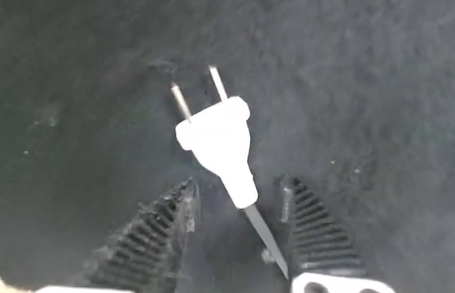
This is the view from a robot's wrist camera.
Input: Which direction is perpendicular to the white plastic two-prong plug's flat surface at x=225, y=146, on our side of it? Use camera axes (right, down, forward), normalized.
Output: (0.03, 0.40, -0.92)
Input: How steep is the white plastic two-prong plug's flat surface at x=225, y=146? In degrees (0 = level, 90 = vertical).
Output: 1°
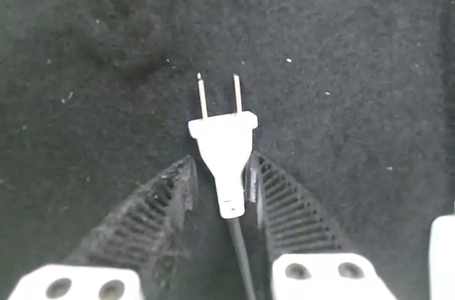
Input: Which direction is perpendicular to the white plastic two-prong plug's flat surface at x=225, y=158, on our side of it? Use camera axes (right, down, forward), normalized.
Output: (0.13, 0.30, -0.95)
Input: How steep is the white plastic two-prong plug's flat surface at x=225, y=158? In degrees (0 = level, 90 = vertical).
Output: 6°
